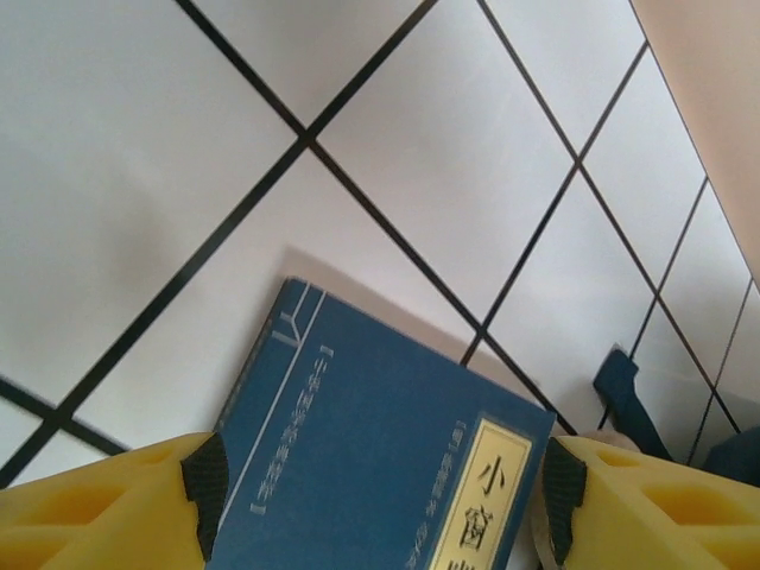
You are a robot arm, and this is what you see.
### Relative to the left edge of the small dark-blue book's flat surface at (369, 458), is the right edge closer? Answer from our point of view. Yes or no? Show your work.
Normal (right, down, forward): x=0.53, y=-0.01, z=-0.85
Result: no

